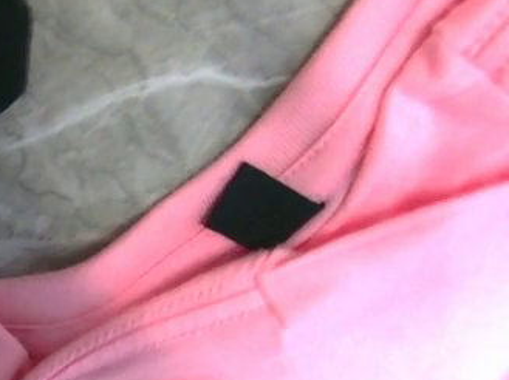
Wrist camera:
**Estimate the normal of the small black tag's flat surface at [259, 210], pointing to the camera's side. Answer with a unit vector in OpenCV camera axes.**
[0.38, 0.30, -0.88]

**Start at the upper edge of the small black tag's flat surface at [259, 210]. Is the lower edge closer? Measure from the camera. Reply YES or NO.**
NO

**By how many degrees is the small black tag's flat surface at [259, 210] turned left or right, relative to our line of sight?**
24° right.

